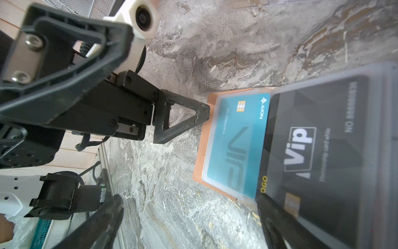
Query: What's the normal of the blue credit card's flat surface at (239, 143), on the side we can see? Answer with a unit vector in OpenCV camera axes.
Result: (-0.70, -0.25, -0.67)
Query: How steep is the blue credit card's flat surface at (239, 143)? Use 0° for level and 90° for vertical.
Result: 2°.
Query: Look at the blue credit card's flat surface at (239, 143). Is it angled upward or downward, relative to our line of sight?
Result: Upward.
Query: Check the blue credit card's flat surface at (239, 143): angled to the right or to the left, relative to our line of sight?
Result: To the left.
